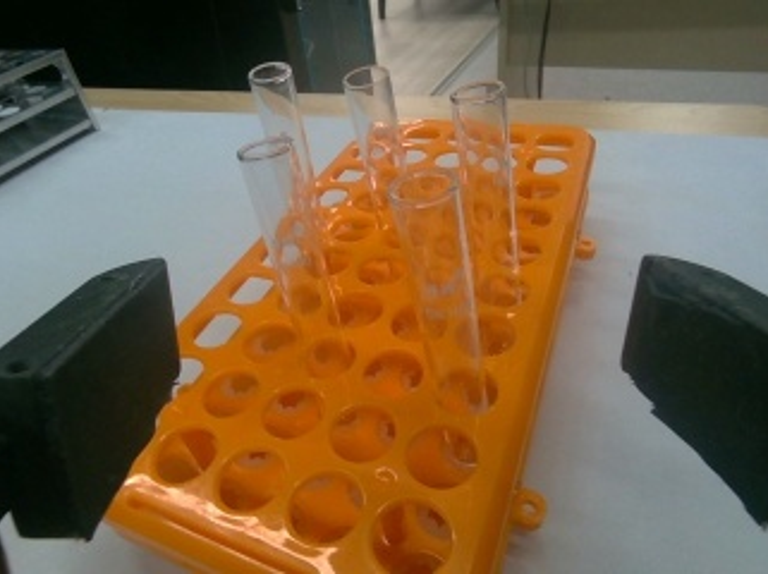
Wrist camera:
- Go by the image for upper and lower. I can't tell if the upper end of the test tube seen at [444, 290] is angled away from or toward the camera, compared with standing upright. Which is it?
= Away
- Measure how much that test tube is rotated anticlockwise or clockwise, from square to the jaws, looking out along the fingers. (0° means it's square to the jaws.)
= Anticlockwise by 14°
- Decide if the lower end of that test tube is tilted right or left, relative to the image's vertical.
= Right
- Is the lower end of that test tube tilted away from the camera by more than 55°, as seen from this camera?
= No
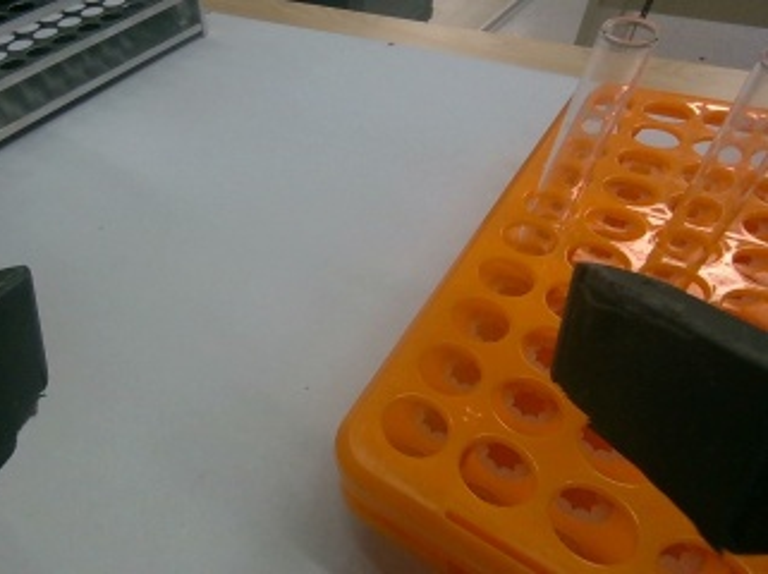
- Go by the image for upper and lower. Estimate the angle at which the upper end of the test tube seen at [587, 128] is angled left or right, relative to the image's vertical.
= Right by 25°
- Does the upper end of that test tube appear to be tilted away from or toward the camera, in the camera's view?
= Toward
